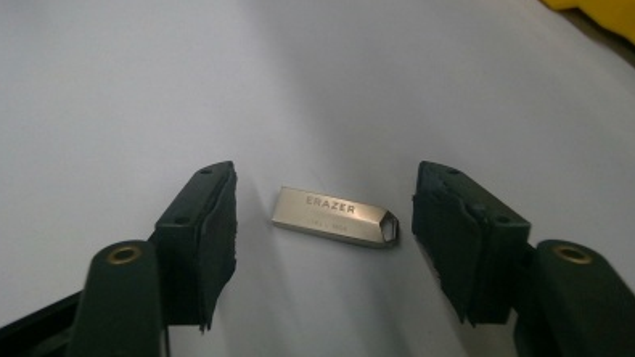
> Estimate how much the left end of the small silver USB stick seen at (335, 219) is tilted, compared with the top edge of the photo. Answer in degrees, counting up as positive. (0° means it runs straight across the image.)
14
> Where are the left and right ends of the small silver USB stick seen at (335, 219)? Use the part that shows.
(275, 204) and (399, 234)
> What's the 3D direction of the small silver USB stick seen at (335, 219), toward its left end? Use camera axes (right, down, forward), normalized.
(-0.97, -0.22, 0.07)
